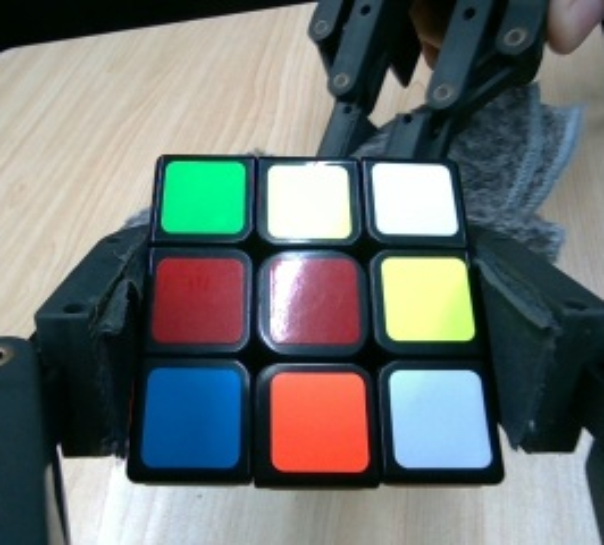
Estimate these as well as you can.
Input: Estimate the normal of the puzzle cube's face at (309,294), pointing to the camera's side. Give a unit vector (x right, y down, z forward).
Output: (0.04, -0.41, -0.91)
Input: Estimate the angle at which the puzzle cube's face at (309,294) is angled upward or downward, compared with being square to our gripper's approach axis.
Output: up by 42 deg
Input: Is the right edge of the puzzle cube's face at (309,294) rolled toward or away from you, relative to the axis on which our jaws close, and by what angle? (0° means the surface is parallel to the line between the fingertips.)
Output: toward by 1 deg
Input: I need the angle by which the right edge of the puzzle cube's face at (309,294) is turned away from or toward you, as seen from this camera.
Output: away by 4 deg
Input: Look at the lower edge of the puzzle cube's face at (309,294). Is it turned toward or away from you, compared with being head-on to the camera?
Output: toward
